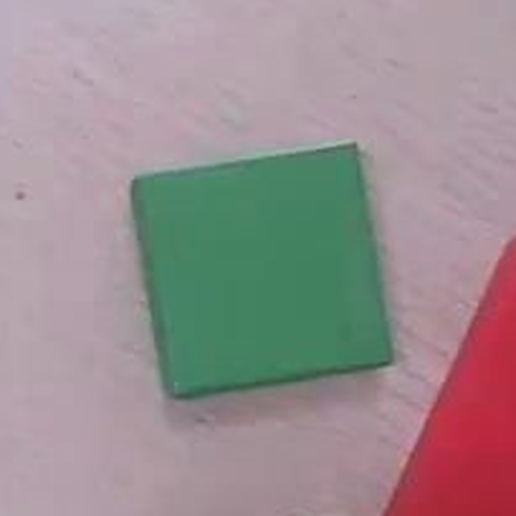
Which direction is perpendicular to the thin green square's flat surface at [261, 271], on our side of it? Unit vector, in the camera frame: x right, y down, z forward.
[0.18, -0.11, -0.98]
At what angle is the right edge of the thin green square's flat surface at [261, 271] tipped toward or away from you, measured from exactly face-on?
11 degrees away
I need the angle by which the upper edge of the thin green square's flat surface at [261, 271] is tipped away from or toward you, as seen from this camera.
6 degrees away
